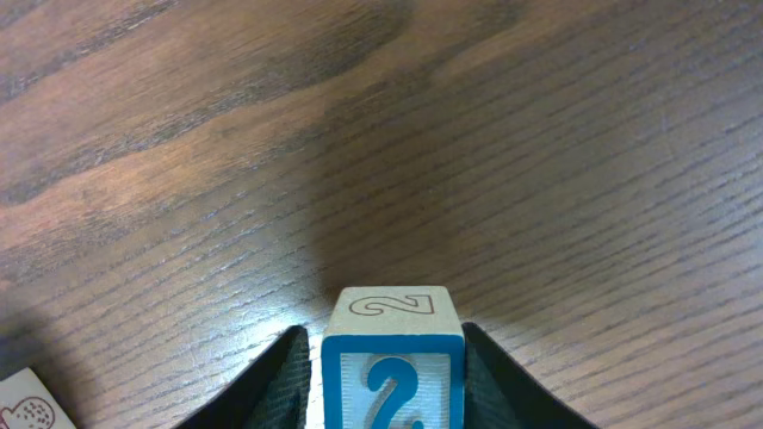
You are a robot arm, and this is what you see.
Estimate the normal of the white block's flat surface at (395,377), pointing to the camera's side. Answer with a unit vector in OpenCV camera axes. [-0.02, 0.09, -1.00]
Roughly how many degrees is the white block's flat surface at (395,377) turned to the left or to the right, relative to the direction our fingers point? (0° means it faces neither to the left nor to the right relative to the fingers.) Left by 1°
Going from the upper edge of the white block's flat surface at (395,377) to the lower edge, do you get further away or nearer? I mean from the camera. Further away
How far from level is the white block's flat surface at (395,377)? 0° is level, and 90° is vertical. 3°
